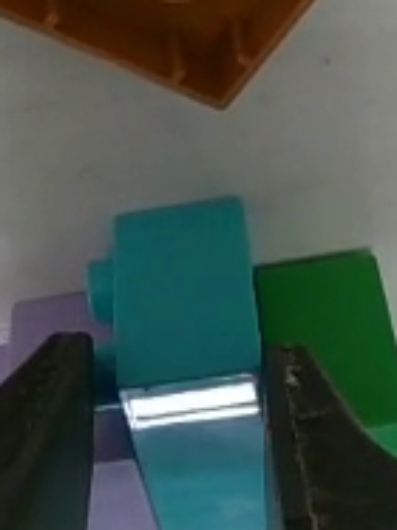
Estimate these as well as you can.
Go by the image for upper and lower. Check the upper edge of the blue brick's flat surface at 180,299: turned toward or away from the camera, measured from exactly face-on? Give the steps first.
Normal (right, down, forward): x=-0.12, y=-0.64, z=-0.76
Result: away
